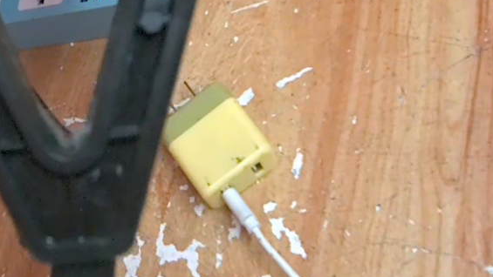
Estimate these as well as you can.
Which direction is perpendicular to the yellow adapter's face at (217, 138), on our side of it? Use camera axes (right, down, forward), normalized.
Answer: (-0.18, -0.30, -0.94)
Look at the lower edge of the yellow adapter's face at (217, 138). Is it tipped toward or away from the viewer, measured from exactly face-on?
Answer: Toward the viewer.
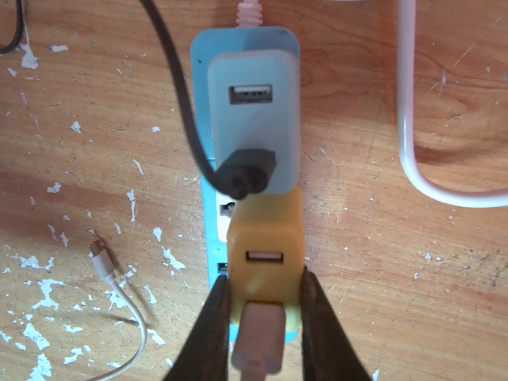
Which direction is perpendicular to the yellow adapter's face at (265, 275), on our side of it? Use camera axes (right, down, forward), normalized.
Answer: (-0.13, 0.32, -0.94)
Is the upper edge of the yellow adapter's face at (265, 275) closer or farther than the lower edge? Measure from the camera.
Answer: Closer.
